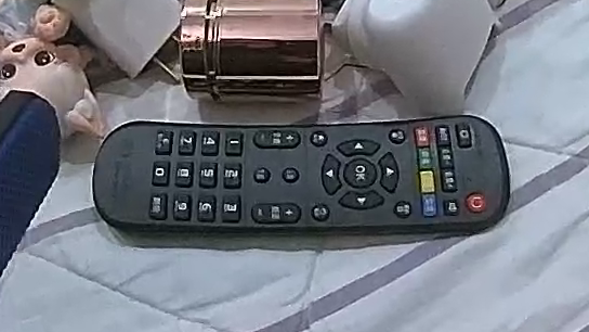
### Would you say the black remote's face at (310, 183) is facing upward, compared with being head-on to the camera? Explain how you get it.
Normal (right, down, forward): [-0.06, -0.36, -0.93]
Result: yep

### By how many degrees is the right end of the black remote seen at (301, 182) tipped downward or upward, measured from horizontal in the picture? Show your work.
Ends: right (508, 173); left (93, 173)
Result: 0 degrees

